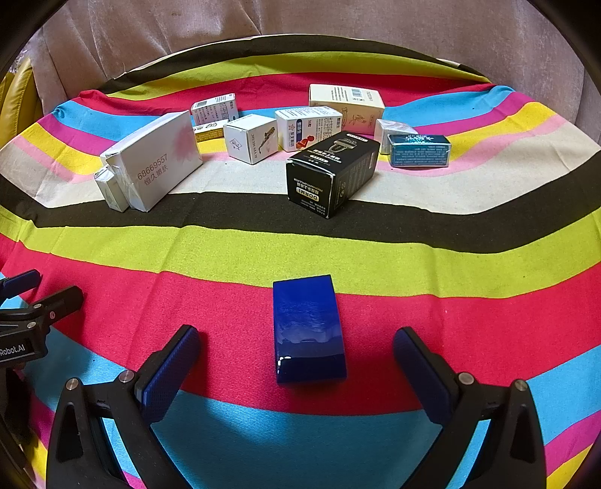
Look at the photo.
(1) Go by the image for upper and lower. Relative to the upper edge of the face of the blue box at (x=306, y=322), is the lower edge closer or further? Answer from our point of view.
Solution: closer
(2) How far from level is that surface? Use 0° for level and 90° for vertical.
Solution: 4 degrees
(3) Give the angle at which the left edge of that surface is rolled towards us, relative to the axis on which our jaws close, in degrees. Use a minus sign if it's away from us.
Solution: -3
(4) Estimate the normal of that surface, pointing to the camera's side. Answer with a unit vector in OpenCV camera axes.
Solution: x=-0.04, y=-0.70, z=-0.72
